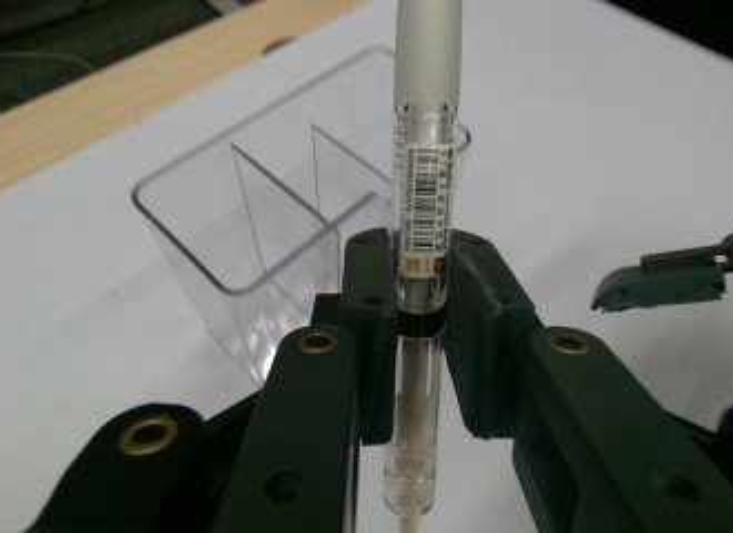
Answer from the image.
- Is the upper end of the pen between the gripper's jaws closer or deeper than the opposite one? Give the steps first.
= Ends: upper [431, 0]; lower [411, 532]
Axis, lower to upper (right, down, forward): [0.01, -0.97, -0.24]
Result: Closer
